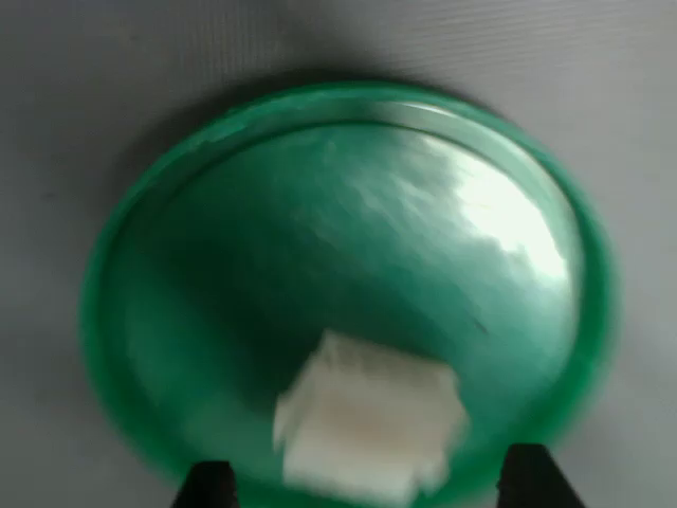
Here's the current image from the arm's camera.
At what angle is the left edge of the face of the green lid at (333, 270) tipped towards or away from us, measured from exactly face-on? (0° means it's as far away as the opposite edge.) 3 degrees towards us
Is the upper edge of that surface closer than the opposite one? yep
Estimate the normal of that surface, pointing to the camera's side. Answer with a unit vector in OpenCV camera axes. [0.05, 0.43, -0.90]
